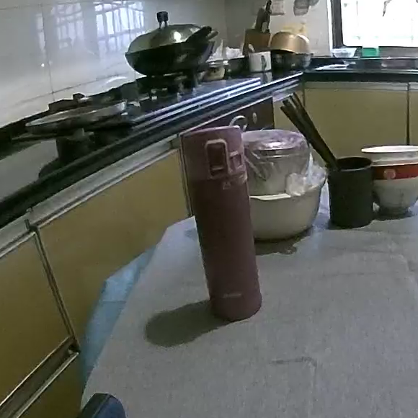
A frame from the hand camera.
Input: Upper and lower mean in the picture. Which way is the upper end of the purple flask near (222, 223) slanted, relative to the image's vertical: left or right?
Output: Left.
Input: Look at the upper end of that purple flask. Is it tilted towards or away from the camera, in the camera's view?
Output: Towards.
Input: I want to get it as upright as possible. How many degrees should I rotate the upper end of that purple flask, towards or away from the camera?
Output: Turn it away from the camera by 1 deg.
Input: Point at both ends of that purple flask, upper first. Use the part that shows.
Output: (207, 127) and (240, 320)
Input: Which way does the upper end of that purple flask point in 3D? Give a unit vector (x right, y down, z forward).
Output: (-0.17, -0.91, -0.37)
